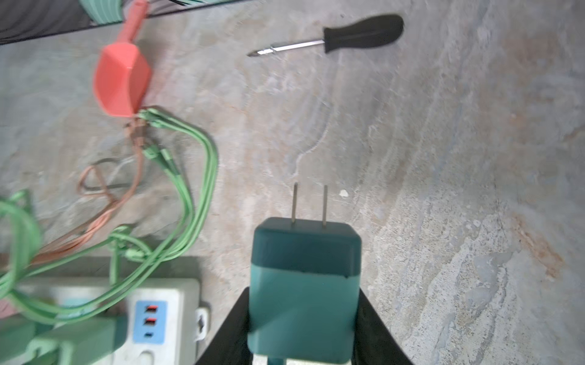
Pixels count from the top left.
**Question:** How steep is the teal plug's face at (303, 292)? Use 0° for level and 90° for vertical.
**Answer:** 14 degrees

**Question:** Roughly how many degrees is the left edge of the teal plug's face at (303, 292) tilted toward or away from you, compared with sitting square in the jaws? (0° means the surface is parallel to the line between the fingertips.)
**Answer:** 4 degrees away from me

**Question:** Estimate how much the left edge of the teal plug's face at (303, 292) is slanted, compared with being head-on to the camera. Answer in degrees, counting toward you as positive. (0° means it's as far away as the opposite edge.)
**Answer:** -3

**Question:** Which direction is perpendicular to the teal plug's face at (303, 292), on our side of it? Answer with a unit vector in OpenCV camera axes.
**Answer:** [-0.10, 0.05, -0.99]

